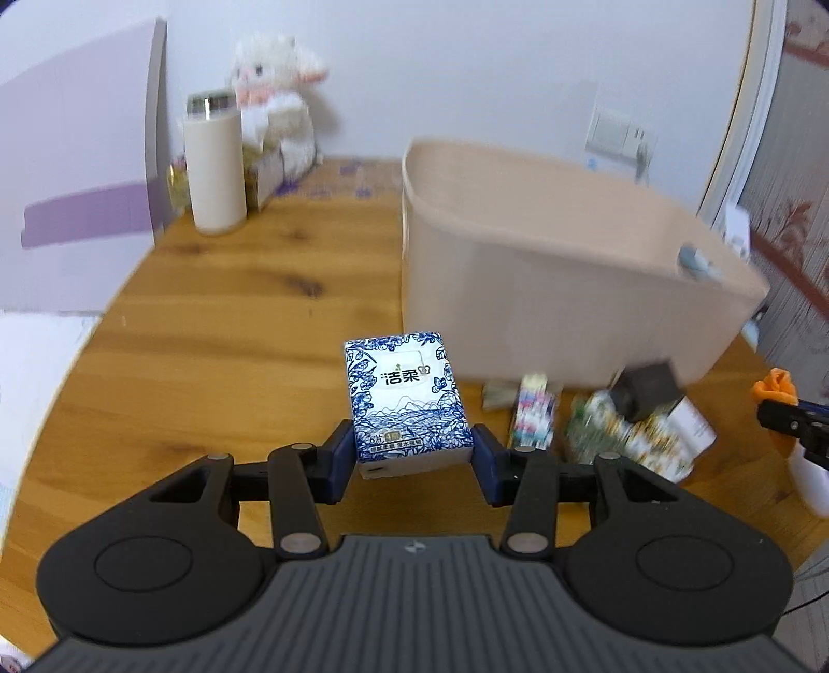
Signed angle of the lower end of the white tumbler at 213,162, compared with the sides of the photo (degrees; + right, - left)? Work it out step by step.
Ends: lower 224,232; upper 207,91
Result: 7
